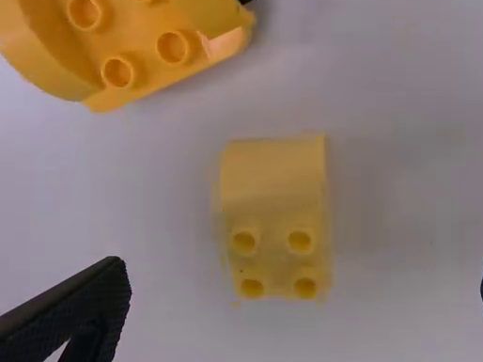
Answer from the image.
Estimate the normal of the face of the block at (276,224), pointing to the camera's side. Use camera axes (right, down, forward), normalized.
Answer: x=-0.14, y=0.34, z=-0.93
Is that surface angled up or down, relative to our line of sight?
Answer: Down
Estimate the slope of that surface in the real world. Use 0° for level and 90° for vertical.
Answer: 8 degrees
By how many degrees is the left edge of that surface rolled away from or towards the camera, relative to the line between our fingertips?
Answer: 1 degree towards the camera
